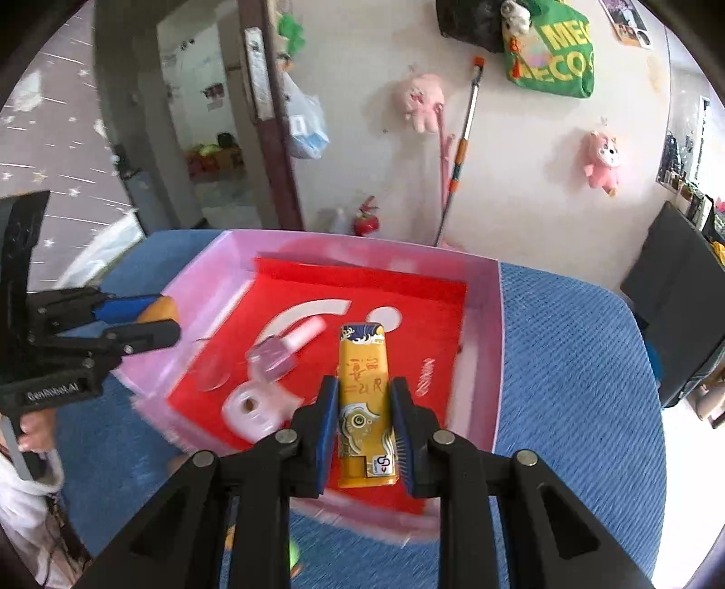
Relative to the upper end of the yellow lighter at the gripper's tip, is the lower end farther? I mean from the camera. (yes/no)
no
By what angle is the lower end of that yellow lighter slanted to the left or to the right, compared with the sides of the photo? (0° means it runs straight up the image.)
to the right by 5°
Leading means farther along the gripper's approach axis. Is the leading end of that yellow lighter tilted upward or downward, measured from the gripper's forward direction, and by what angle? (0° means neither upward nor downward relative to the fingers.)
upward by 43°
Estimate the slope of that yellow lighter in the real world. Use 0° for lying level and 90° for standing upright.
10°
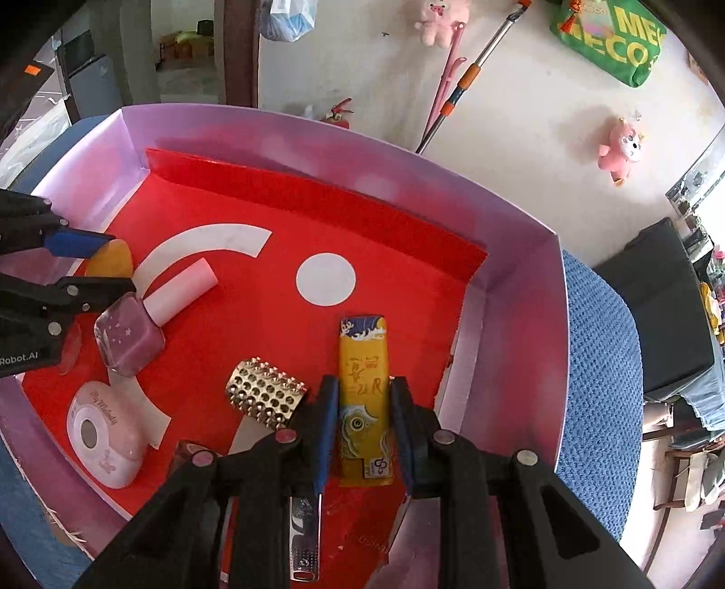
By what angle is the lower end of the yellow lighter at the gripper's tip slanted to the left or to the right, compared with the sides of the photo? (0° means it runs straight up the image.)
to the right by 2°
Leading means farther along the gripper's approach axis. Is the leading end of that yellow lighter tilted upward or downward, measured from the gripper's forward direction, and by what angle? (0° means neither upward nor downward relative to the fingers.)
upward by 50°
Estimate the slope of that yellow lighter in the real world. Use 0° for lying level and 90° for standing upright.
2°
